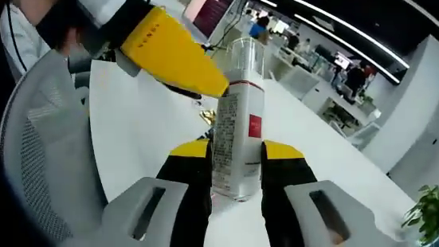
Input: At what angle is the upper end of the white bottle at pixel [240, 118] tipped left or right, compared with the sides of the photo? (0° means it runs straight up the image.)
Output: 7° right
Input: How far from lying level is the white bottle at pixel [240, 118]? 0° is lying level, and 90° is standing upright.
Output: 40°
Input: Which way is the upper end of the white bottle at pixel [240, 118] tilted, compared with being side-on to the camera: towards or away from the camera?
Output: away from the camera
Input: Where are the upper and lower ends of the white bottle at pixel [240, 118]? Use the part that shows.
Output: [249, 34] and [230, 200]
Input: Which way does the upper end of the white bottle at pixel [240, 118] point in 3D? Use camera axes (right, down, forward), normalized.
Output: [0.15, -0.98, 0.14]
